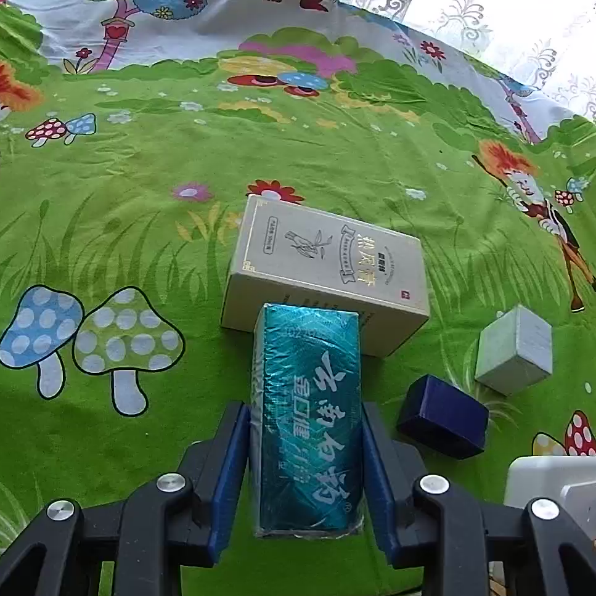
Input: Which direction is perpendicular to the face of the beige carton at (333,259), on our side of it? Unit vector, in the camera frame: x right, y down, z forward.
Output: (0.26, -0.48, -0.84)
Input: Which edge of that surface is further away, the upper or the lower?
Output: upper
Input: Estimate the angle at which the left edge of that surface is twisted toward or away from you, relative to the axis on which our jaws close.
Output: 14 degrees toward
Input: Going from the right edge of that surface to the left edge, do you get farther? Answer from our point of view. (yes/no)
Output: no
